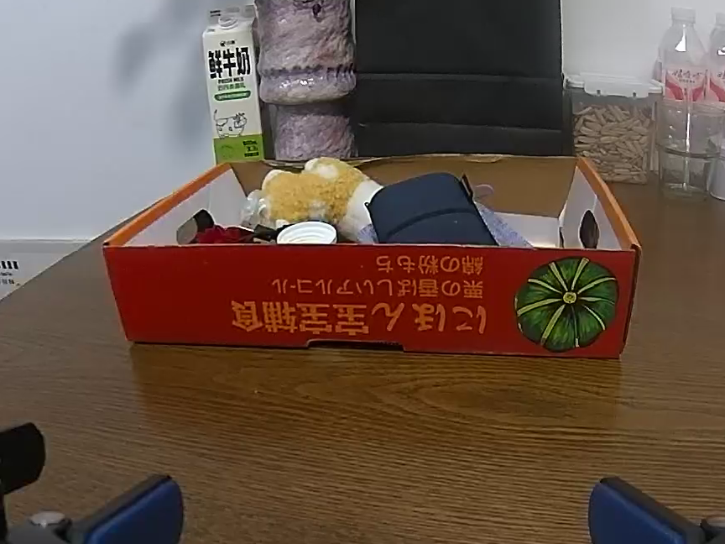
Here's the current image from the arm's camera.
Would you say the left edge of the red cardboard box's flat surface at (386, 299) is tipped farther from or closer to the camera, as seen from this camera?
Farther
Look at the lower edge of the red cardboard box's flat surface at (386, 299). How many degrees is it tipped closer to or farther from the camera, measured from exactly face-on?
29° farther
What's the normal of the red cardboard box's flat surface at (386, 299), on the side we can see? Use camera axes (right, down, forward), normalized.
x=-0.18, y=0.43, z=-0.88
